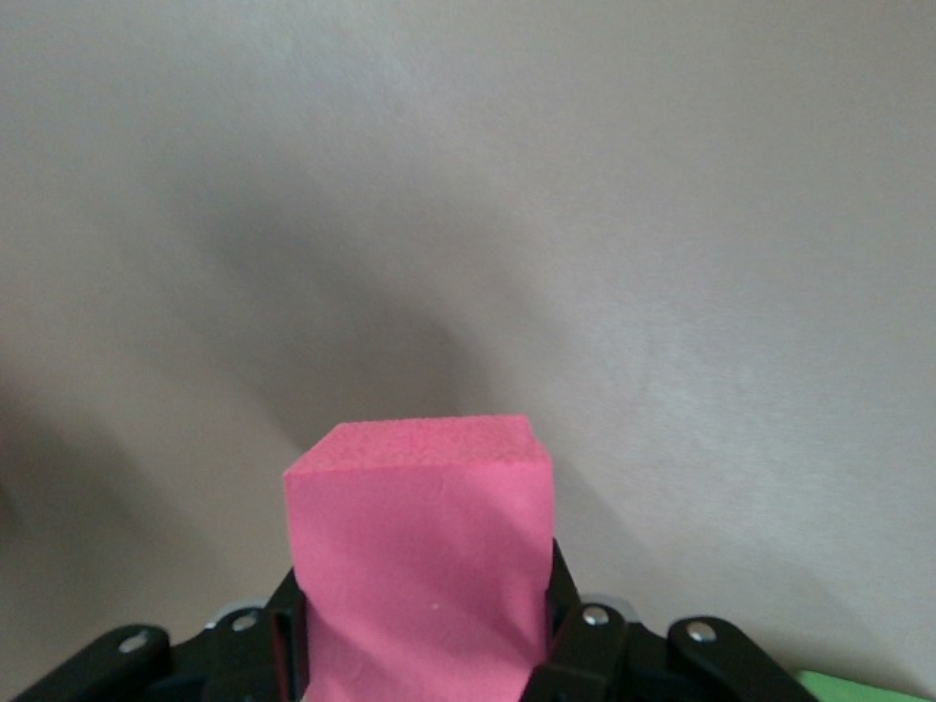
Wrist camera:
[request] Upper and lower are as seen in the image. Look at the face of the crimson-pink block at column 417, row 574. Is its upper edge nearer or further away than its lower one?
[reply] Nearer.
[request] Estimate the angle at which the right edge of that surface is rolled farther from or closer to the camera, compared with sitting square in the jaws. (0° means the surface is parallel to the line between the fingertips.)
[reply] 2 degrees closer.
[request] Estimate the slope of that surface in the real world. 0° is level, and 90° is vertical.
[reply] 4 degrees.
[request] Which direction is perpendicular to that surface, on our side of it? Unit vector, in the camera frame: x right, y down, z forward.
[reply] (-0.02, 0.08, -1.00)
